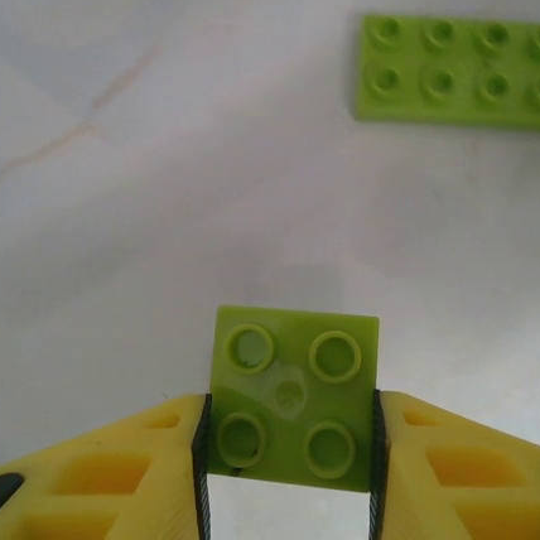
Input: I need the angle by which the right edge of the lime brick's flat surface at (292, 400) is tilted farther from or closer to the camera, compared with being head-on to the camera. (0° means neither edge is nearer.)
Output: Closer to the camera by 4°
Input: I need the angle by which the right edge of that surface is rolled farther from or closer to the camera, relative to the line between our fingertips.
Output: Closer to the camera by 3°
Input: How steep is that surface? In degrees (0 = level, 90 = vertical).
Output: 7°
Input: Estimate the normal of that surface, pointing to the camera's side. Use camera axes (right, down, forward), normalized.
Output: (-0.11, -0.17, -0.98)
